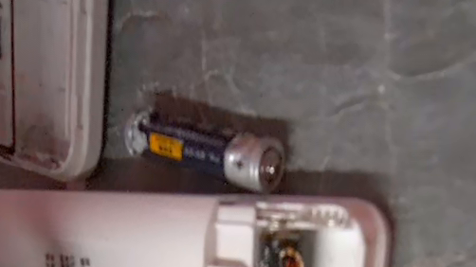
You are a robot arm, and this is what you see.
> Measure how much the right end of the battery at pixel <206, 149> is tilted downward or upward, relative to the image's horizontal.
15 degrees downward
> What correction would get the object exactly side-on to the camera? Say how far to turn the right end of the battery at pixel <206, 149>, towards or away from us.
turn it 41 degrees away from us
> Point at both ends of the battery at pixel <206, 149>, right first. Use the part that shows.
<283, 170> and <126, 128>
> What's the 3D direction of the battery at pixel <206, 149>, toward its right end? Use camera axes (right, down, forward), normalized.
[0.77, 0.15, -0.62]
